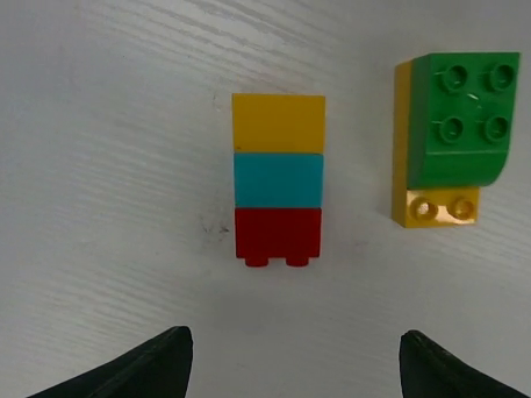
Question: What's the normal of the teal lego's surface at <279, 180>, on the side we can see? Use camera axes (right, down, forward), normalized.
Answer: (0.02, 0.14, -0.99)

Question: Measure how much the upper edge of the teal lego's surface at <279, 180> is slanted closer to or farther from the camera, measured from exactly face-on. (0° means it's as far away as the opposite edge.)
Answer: Closer to the camera by 6°

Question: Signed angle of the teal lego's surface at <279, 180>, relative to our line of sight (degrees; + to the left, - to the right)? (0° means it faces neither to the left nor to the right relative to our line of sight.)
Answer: -3

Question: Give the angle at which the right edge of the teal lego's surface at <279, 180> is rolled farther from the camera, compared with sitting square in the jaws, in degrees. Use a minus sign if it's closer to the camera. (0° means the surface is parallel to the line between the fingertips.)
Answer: 7

